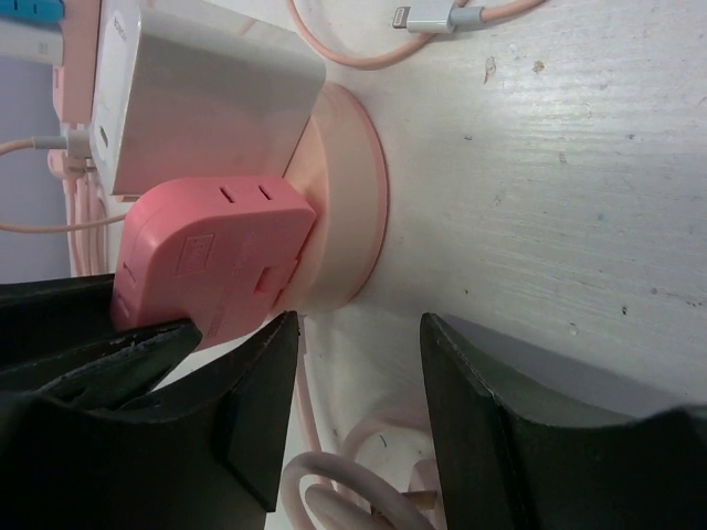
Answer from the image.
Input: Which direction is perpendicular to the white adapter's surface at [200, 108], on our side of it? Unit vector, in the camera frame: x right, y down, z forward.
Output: (0.49, 0.72, -0.50)
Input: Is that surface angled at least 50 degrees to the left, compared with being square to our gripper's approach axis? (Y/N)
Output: N
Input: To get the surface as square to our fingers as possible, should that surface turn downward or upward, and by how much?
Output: turn it 6 degrees up
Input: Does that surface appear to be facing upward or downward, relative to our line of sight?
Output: down
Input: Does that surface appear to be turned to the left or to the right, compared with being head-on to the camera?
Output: right
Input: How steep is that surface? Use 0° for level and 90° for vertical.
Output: 87 degrees
